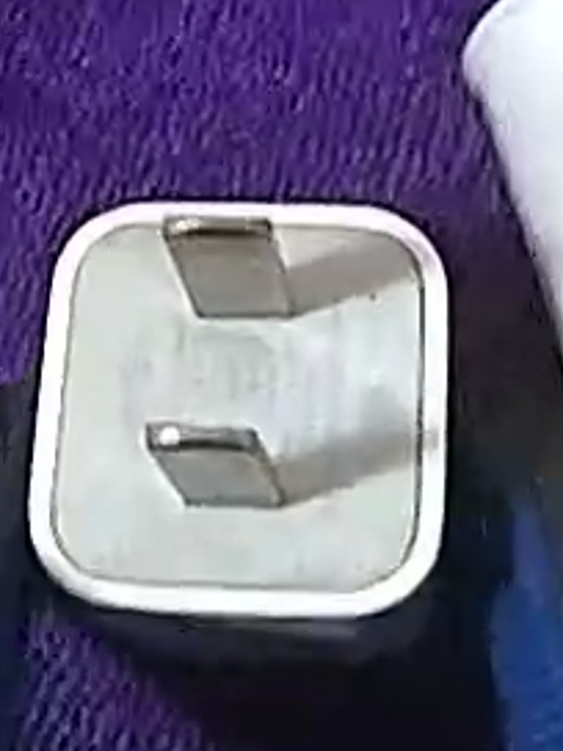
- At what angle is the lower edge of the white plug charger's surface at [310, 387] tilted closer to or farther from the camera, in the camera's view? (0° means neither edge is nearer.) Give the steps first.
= Normal (right, down, forward): x=-0.04, y=-0.29, z=-0.96
Result: 17° closer.
